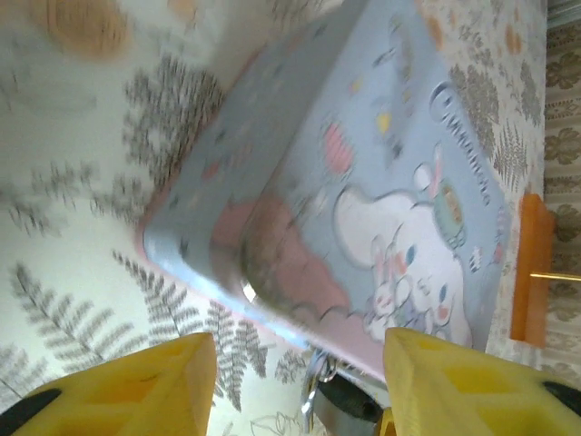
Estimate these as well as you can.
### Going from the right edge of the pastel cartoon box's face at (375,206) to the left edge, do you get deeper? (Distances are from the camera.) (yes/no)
no

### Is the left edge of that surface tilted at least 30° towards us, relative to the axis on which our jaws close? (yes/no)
yes

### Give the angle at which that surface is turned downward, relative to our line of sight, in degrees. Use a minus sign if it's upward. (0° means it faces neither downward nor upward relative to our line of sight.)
1

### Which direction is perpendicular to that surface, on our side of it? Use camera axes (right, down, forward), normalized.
[0.66, 0.03, -0.75]

